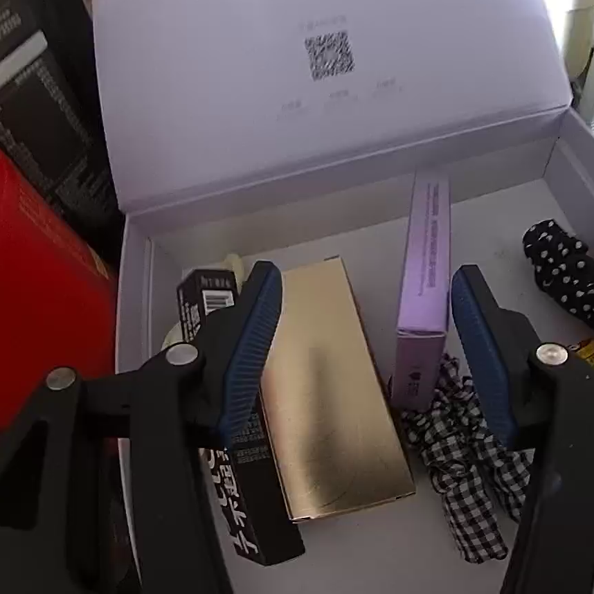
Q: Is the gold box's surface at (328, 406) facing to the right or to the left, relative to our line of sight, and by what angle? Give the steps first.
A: Normal (right, down, forward): [-0.22, -0.37, -0.90]
Result: 9 degrees left
